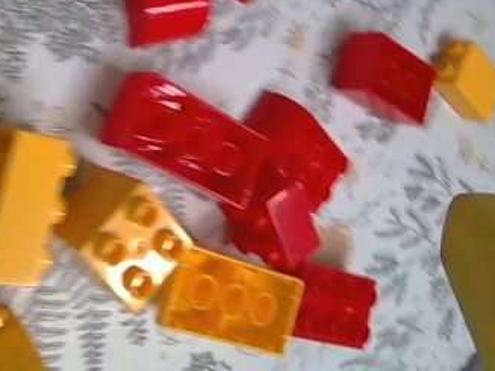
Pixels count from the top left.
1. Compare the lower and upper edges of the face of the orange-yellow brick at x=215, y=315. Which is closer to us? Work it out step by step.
Normal (right, down, forward): (0.59, 0.09, -0.80)
Result: Upper
